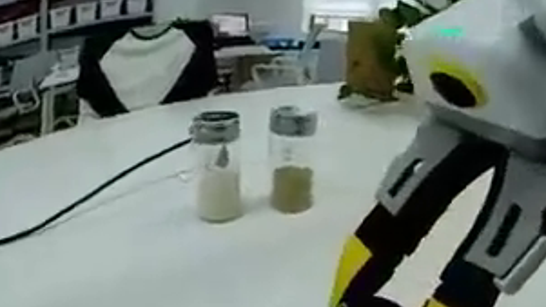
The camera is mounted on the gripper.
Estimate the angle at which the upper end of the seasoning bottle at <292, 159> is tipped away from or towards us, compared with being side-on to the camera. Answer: Towards by 20 degrees
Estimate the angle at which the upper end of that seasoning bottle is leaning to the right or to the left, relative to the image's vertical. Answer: 0 degrees
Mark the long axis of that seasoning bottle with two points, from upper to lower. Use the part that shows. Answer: <292, 105> and <292, 213>
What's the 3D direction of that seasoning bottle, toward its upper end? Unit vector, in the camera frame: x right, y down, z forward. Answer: [-0.03, -0.95, -0.33]
